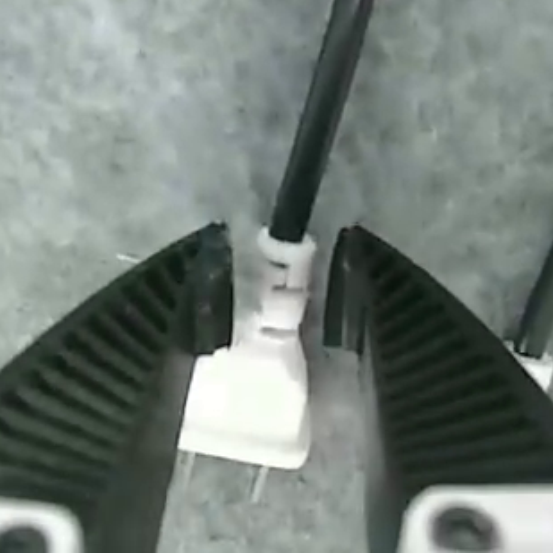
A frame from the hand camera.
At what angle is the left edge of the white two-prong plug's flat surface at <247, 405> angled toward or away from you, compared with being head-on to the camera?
away from me by 6 deg
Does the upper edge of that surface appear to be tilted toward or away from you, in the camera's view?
toward me
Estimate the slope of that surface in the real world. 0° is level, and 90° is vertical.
5 deg
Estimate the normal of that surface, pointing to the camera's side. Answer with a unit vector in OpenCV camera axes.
x=-0.05, y=0.60, z=-0.80
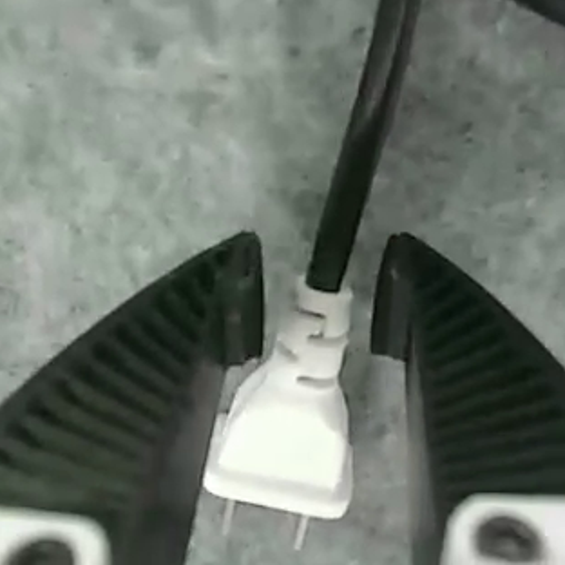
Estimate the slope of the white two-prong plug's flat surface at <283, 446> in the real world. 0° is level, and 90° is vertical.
3 deg
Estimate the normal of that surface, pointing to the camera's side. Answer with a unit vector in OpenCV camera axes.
x=-0.06, y=0.49, z=-0.87
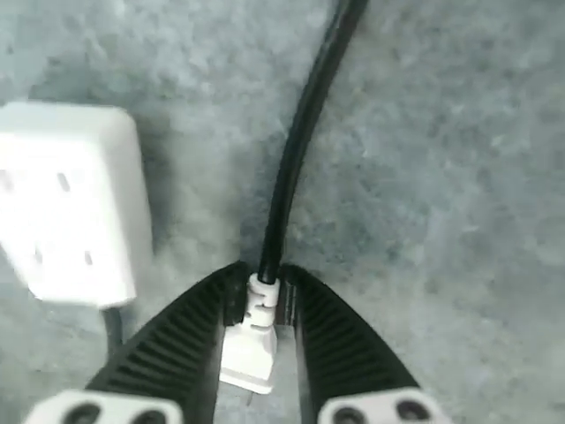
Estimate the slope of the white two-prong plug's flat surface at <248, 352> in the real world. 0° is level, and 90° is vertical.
1 deg
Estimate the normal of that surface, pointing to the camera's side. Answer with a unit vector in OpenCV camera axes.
x=-0.01, y=0.53, z=-0.85
